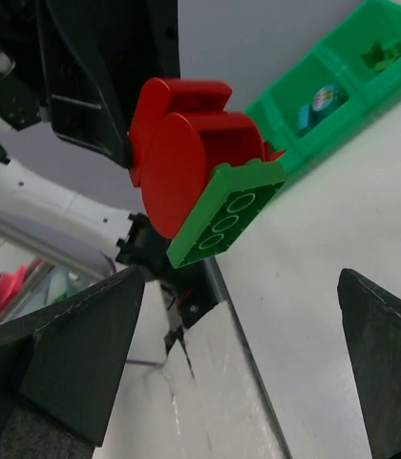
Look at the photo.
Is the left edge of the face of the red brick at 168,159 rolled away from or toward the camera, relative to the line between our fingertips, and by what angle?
47° away

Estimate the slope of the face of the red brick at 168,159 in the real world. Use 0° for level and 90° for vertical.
42°

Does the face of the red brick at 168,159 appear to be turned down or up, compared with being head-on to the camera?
down

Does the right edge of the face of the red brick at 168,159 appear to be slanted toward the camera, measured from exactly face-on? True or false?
true

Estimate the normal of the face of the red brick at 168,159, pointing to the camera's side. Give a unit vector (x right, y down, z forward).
x=-0.82, y=0.21, z=-0.53

